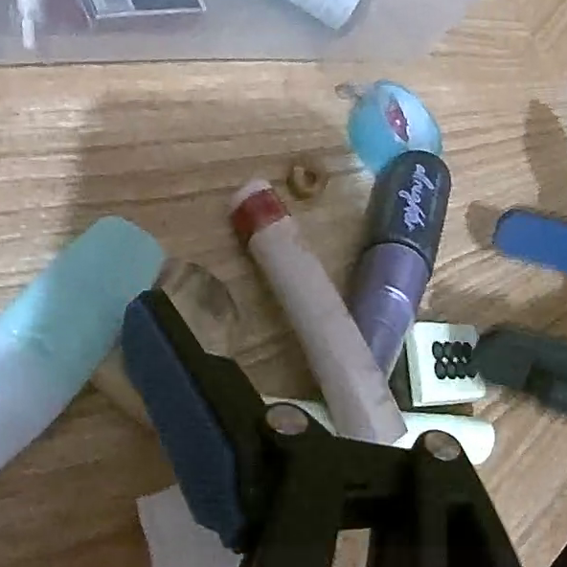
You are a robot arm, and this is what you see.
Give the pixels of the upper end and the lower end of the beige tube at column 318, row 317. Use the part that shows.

column 242, row 187 and column 382, row 451

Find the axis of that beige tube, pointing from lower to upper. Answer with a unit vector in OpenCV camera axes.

(-0.48, -0.80, 0.37)

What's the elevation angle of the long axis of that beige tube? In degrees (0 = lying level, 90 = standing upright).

13°

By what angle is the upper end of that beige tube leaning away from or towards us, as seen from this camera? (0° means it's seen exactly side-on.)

18° away

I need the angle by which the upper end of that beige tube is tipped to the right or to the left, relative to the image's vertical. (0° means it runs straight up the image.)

28° left

